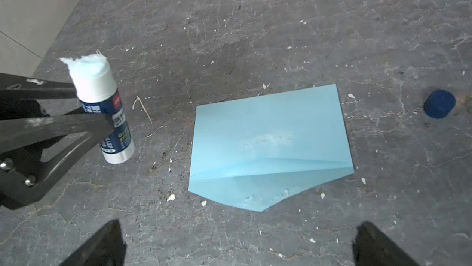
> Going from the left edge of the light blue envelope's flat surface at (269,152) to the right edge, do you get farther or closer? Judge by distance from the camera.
Closer.
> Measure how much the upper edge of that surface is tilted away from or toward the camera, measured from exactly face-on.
Away from the camera by 20°.
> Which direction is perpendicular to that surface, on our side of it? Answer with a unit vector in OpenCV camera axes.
x=-0.30, y=-0.41, z=-0.86
